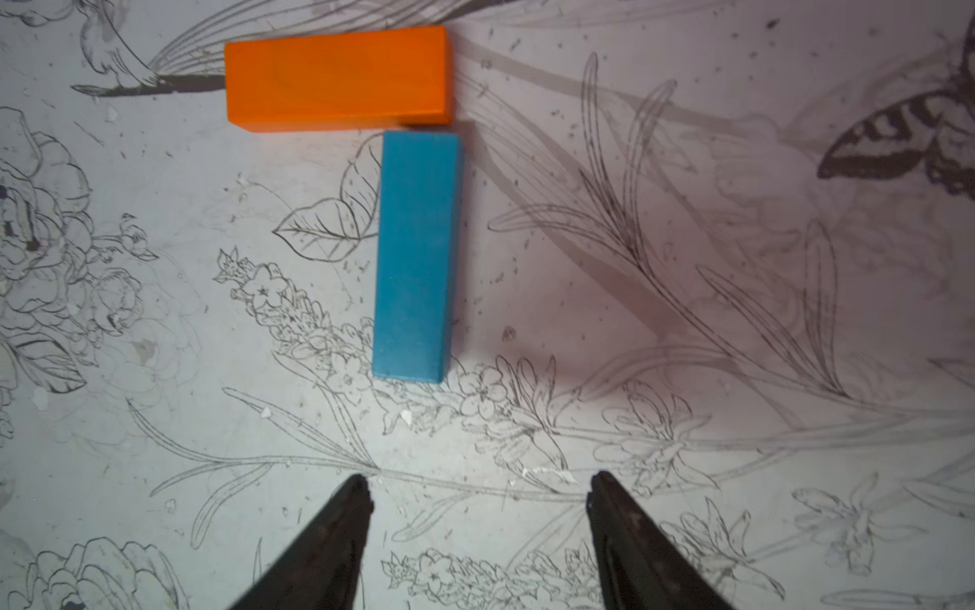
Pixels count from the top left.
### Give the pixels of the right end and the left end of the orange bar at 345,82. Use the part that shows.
453,74 and 218,93

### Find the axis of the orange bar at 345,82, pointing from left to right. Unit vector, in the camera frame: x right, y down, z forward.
x=0.99, y=0.01, z=-0.10

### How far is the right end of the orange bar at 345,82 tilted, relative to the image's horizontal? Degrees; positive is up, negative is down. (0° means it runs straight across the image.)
5

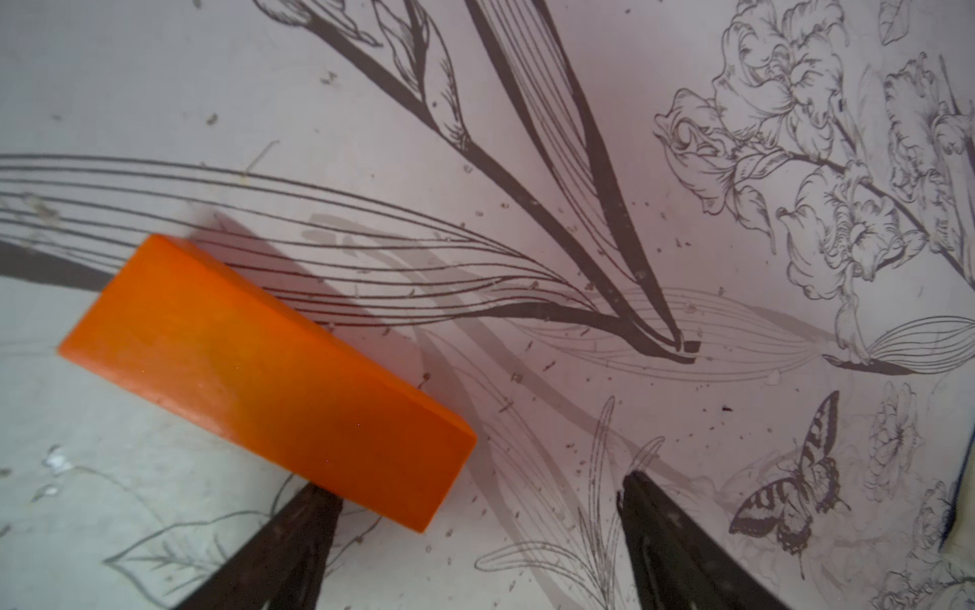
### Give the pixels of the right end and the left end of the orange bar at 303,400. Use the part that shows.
459,482 and 94,289

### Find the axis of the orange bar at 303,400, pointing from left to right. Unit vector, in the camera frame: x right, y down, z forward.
x=0.78, y=0.54, z=0.32

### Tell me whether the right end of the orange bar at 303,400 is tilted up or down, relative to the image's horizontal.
down

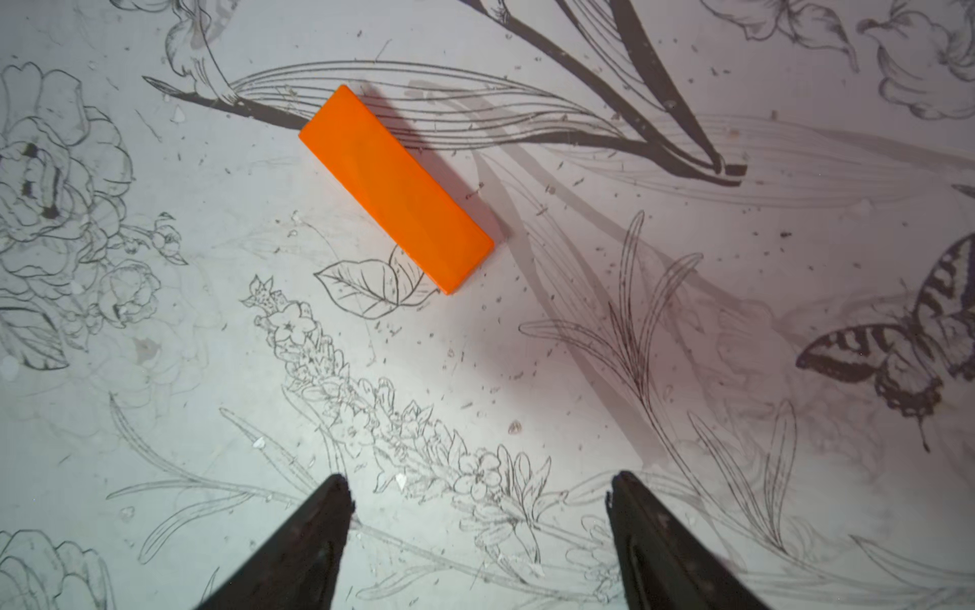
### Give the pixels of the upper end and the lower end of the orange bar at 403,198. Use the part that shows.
319,109 and 472,272

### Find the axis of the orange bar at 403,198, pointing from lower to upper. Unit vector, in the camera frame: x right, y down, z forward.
x=-0.71, y=-0.71, z=-0.01

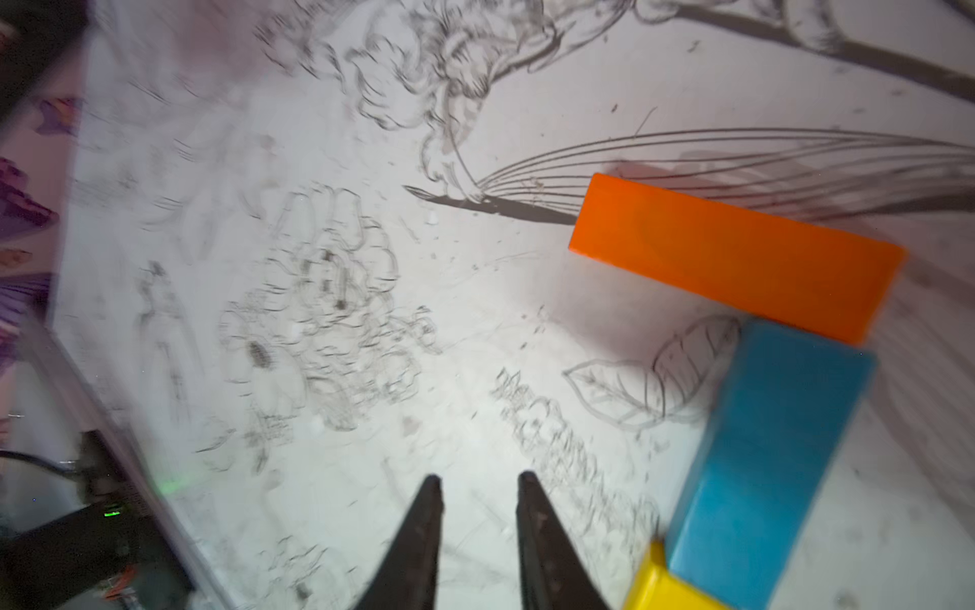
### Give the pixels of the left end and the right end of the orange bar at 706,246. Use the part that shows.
581,207 and 887,302

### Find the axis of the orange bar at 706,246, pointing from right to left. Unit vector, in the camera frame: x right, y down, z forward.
x=-0.88, y=-0.37, z=0.31

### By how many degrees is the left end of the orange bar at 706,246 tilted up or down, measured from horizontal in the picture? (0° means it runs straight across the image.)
17 degrees up

